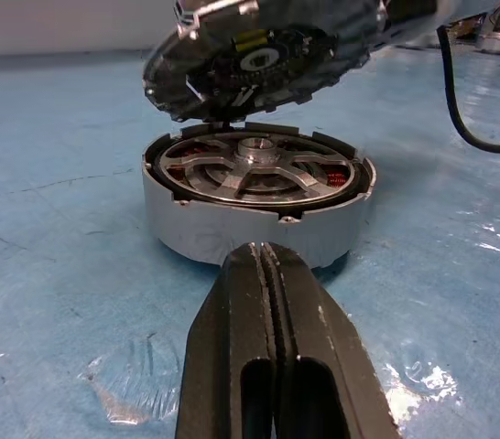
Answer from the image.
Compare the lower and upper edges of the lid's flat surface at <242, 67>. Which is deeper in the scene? Lower
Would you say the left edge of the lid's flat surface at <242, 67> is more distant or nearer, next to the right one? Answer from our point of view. Nearer
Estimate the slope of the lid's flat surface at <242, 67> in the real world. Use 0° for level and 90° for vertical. 39°
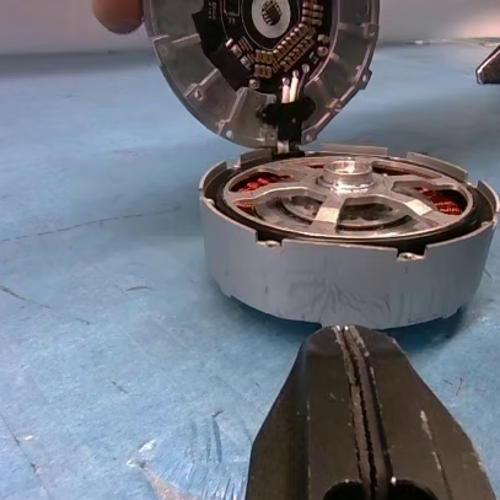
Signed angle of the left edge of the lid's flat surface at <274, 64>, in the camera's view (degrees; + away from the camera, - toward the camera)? 0
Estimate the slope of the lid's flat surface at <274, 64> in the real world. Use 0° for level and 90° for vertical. 78°
